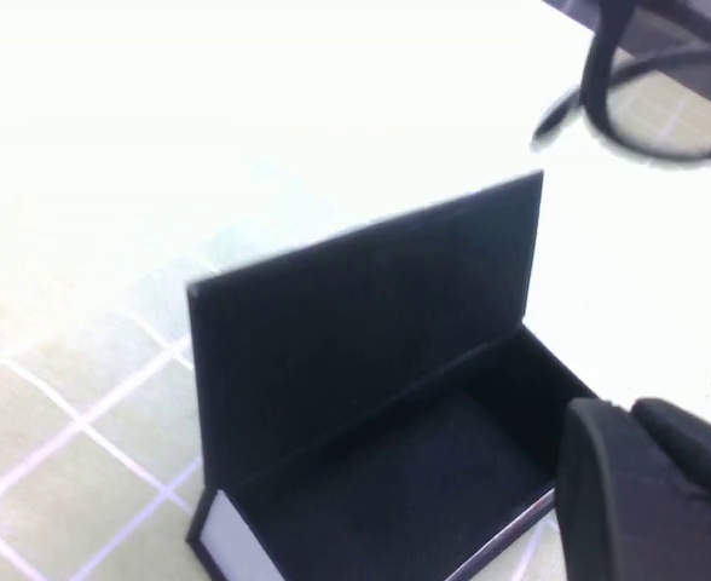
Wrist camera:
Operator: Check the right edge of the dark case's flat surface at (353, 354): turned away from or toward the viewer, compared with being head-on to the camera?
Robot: Away.
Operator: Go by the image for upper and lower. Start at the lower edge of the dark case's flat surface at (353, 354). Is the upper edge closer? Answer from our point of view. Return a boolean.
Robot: True
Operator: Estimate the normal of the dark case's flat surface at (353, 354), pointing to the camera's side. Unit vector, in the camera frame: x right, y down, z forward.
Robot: (0.68, 0.41, -0.61)
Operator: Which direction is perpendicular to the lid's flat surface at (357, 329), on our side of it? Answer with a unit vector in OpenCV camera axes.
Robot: (0.68, 0.40, -0.61)
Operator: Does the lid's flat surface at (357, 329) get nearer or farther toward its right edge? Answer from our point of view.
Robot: Farther.
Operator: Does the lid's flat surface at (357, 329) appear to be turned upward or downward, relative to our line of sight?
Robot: Down.
